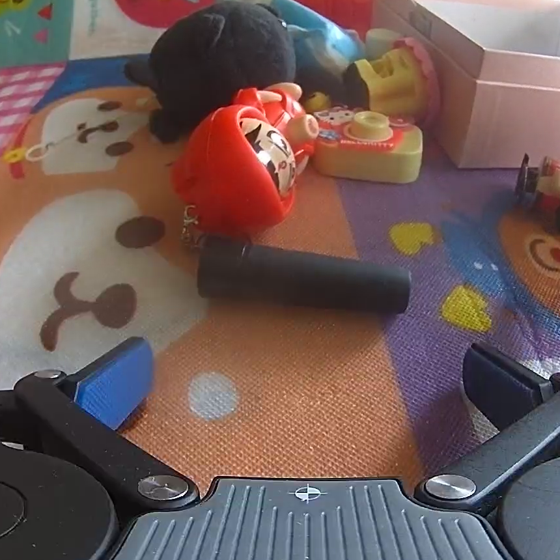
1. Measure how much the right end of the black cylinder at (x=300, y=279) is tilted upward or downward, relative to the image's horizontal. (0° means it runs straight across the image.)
8 degrees down
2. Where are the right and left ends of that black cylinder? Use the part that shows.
(x=410, y=294) and (x=189, y=262)
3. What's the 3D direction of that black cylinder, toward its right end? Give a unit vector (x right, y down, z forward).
[0.99, 0.14, -0.03]
